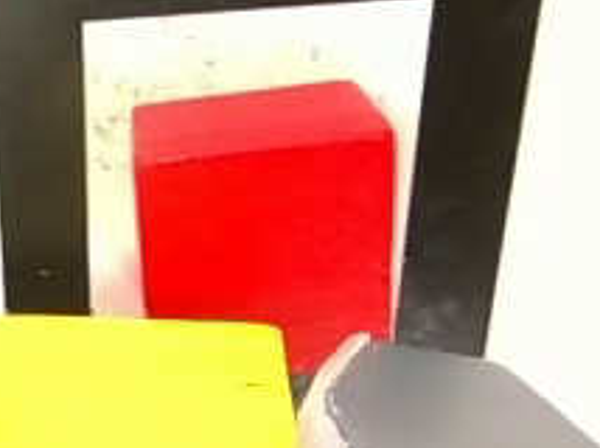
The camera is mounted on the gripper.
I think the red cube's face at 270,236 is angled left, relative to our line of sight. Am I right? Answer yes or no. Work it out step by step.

Normal (right, down, forward): (0.16, 0.27, -0.95)
Result: no

